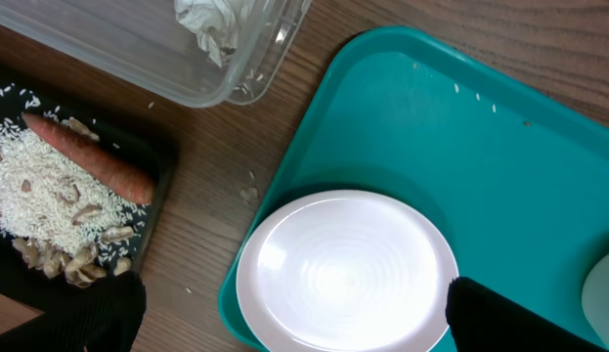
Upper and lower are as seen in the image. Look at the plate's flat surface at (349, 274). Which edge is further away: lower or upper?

the lower edge

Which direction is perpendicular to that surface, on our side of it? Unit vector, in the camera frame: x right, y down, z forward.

x=-0.07, y=0.28, z=-0.96

